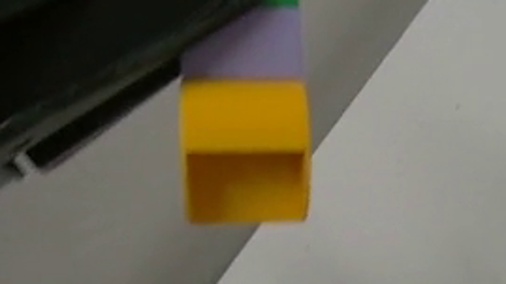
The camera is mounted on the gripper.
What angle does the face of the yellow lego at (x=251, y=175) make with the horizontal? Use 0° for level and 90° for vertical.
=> 65°
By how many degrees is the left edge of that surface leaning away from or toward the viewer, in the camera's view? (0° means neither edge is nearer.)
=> Toward by 2°
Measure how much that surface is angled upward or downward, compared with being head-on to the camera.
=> Down by 13°
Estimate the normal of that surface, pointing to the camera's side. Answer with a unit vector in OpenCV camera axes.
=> (0.04, 0.17, -0.98)
